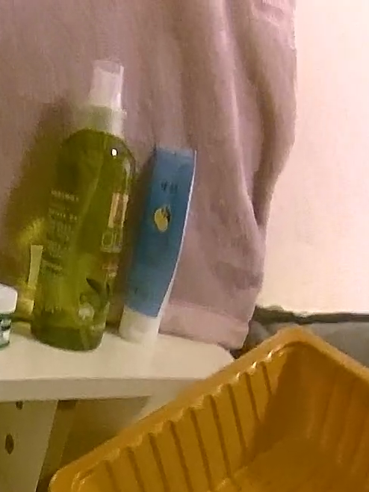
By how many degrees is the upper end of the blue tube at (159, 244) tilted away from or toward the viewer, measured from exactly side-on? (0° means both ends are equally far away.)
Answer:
2° toward
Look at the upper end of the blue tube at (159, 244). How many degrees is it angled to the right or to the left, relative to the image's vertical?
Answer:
13° right
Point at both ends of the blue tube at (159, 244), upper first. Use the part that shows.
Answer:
(178, 147) and (135, 341)
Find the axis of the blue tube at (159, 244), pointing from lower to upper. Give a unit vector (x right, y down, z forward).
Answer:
[0.26, -0.96, -0.02]
